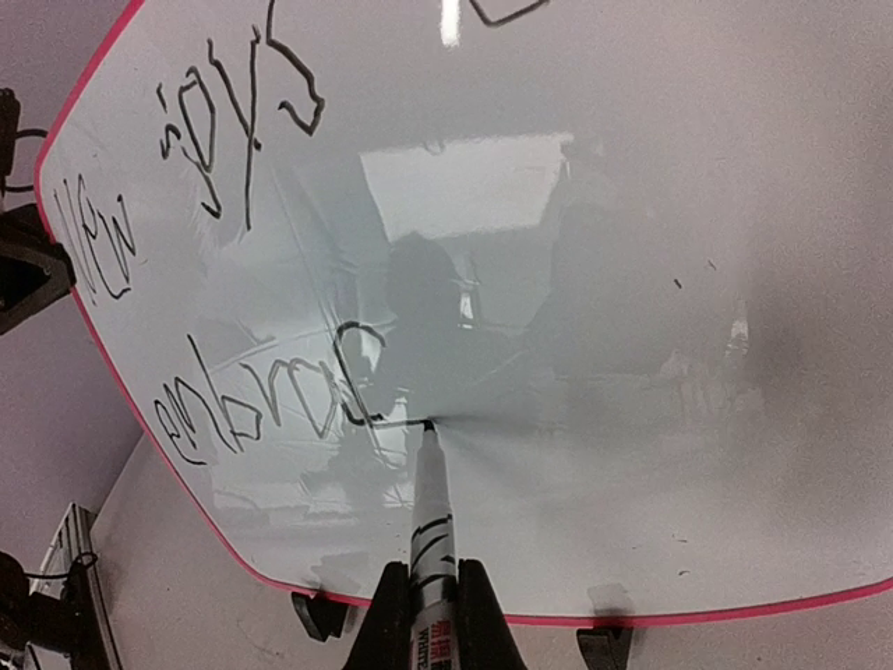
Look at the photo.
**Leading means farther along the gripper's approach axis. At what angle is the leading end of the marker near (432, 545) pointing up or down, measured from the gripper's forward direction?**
9° down

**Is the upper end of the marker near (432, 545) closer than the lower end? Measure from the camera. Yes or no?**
No

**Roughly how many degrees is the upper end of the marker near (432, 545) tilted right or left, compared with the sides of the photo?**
1° left

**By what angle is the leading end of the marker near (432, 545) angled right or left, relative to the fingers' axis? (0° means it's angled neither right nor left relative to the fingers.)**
1° left

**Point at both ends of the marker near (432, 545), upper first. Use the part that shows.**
(430, 420) and (435, 669)

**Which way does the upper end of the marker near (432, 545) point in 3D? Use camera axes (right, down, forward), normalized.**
[-0.04, -0.29, 0.96]

